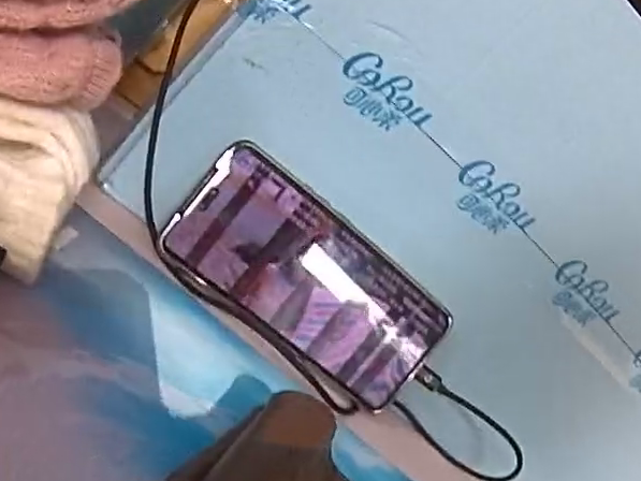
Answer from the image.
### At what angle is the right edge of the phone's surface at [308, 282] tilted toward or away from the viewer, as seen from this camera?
away from the viewer by 15 deg

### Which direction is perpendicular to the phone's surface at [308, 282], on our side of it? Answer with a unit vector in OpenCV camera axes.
x=0.27, y=0.07, z=-0.96

